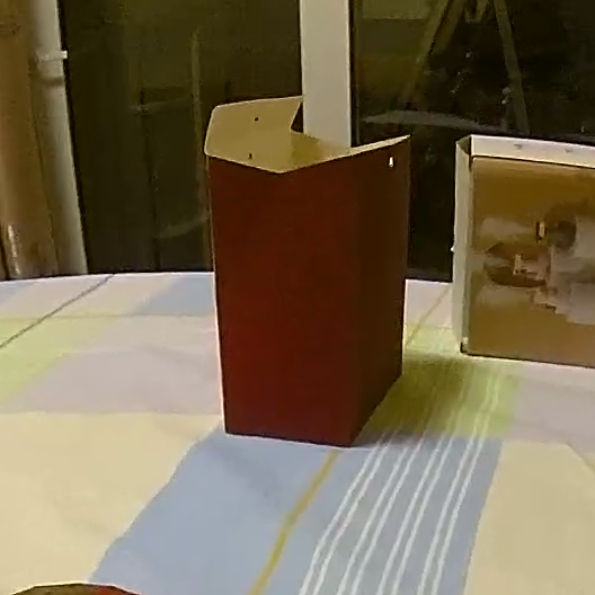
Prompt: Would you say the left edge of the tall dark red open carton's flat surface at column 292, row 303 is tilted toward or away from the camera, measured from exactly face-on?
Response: Away.

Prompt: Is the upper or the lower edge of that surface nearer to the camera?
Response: Upper.

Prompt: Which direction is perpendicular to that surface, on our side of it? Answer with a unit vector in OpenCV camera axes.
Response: x=-0.28, y=0.28, z=-0.92

